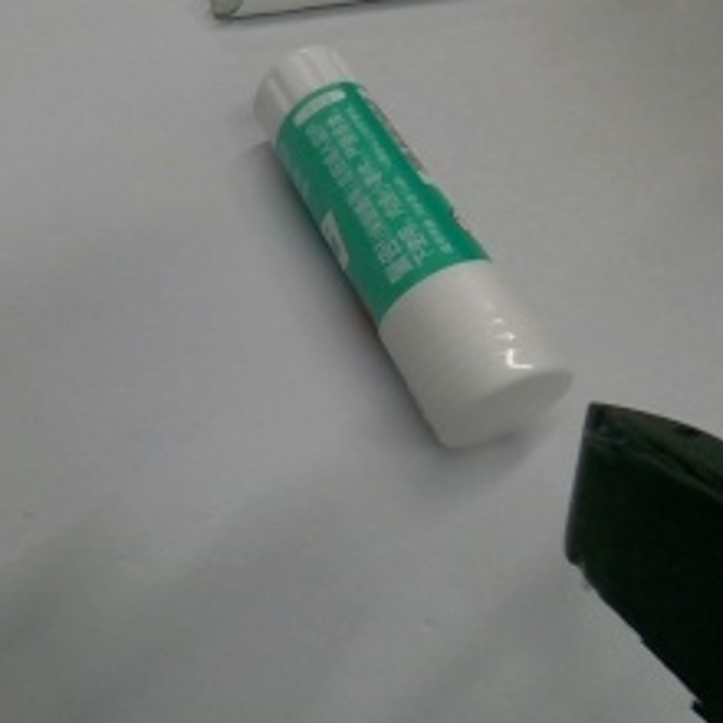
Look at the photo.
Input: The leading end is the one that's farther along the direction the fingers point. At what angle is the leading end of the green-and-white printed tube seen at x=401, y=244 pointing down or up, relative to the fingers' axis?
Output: up by 43°
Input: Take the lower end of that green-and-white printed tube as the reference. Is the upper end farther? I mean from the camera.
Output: yes
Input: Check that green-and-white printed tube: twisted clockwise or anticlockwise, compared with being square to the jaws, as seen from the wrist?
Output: anticlockwise
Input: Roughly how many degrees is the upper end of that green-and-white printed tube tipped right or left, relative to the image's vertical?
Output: left by 32°
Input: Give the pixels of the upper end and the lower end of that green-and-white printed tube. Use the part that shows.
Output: x=284, y=59 and x=516, y=428
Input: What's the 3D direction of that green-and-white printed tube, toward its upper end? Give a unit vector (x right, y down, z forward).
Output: x=-0.42, y=-0.81, z=0.41
